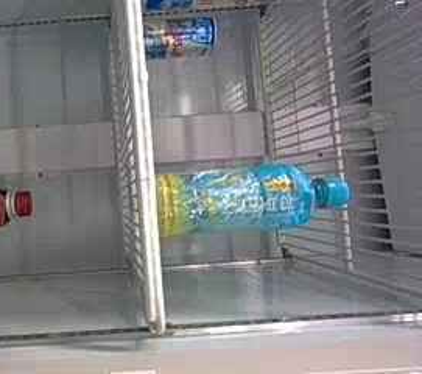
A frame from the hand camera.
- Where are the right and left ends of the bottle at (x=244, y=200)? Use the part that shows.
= (x=350, y=192) and (x=157, y=207)
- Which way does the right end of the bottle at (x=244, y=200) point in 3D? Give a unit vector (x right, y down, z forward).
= [0.94, -0.08, 0.34]
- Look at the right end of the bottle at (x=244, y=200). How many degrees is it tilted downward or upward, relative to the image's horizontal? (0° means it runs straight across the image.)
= 5 degrees up
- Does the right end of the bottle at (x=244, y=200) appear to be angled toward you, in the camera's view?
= no
